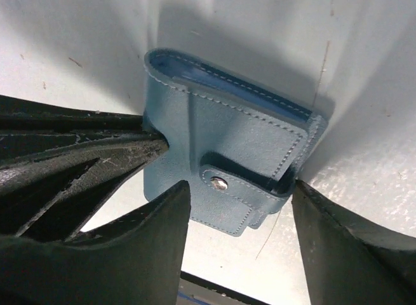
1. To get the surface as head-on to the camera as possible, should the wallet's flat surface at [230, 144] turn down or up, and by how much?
Turn it up by 40 degrees.
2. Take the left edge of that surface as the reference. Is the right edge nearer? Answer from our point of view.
Yes.
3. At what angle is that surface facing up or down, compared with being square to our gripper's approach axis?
Up by 9 degrees.
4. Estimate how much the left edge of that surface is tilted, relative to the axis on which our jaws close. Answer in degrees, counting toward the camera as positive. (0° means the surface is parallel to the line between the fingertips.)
-15
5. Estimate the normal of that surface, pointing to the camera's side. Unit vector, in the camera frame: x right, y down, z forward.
x=-0.35, y=0.64, z=-0.69
